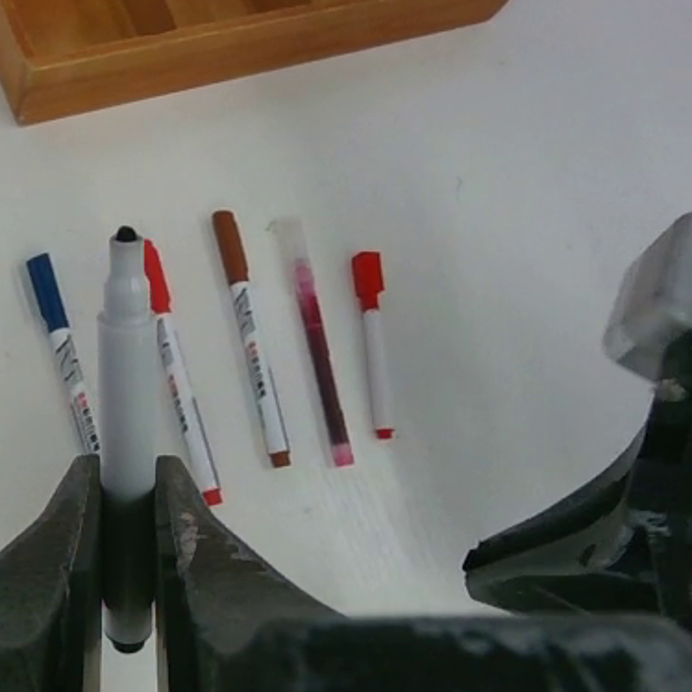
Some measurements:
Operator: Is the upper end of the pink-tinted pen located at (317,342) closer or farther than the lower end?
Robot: Farther.
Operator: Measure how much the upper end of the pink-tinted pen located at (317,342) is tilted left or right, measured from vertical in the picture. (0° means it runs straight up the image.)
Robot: 13 degrees left.
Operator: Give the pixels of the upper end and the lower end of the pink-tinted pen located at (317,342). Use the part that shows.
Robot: (289,218) and (345,466)
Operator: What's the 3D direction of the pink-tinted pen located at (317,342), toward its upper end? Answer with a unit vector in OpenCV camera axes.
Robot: (-0.22, -0.95, 0.23)
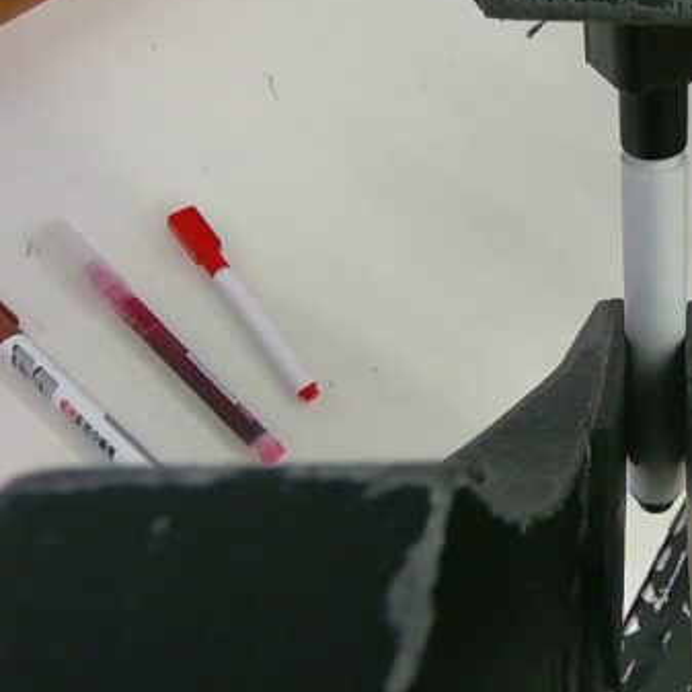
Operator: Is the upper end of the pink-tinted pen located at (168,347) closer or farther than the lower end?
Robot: Farther.
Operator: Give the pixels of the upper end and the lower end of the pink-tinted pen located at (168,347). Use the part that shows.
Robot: (47,224) and (279,460)
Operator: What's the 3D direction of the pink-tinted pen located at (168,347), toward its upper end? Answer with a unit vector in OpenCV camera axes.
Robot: (-0.67, -0.70, 0.24)
